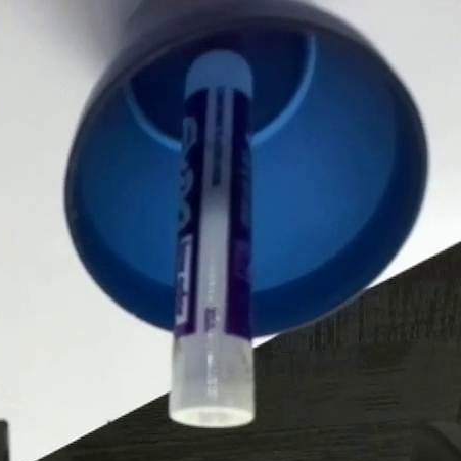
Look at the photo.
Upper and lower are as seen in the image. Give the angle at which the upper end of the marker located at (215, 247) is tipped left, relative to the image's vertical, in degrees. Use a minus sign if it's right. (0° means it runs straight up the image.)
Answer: -1
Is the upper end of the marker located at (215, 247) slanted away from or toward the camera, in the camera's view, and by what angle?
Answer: away from the camera by 30 degrees
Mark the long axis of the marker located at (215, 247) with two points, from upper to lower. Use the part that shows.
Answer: (219, 50) and (210, 428)
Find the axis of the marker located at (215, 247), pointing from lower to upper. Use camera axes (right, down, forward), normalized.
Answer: (0.00, -0.87, 0.49)
